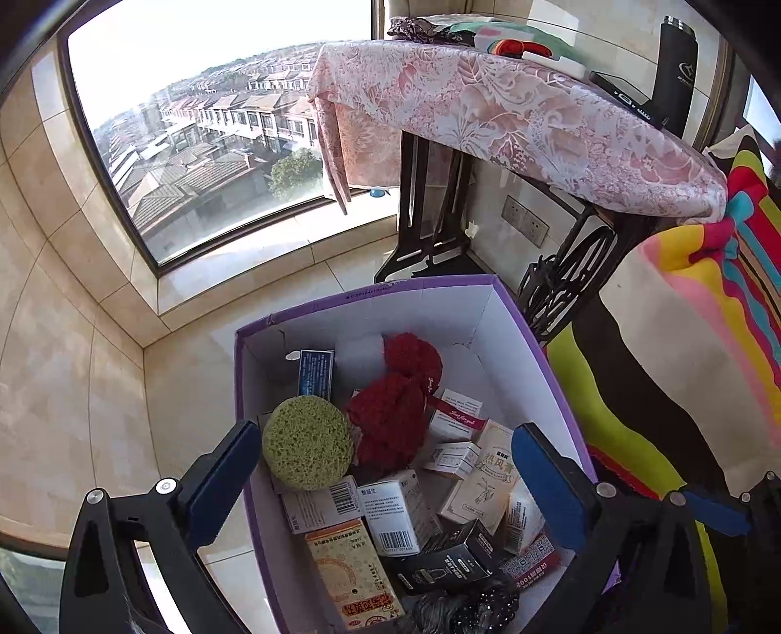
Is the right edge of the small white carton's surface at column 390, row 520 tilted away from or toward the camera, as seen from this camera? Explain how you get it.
Normal (right, down, forward): x=-0.40, y=-0.26, z=-0.88
Result: toward
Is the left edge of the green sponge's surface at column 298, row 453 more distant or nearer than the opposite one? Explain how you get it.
Normal (right, down, forward): x=0.59, y=-0.34, z=-0.74
Result: nearer
